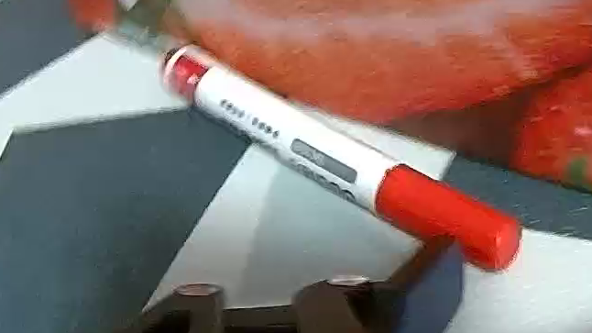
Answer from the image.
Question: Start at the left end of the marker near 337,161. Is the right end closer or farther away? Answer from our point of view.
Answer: Closer

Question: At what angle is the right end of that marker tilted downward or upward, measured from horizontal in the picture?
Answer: Downward by 29 deg

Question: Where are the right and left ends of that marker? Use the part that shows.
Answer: 515,254 and 165,58

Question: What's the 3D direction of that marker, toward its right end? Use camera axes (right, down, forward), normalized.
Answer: [0.69, 0.40, -0.60]

